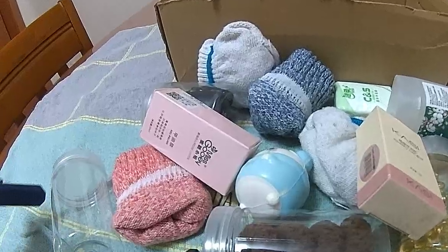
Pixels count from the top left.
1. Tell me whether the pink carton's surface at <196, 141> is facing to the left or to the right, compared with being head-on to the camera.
Left.
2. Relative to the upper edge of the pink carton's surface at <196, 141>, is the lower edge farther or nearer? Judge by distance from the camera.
Farther.
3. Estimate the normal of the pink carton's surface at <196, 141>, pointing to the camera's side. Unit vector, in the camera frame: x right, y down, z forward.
[-0.39, 0.12, -0.91]
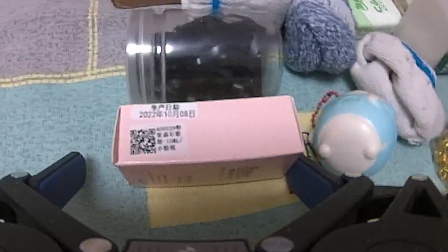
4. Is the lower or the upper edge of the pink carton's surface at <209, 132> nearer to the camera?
Lower.
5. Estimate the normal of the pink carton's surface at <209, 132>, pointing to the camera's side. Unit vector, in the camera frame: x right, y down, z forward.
[0.08, -0.37, -0.93]
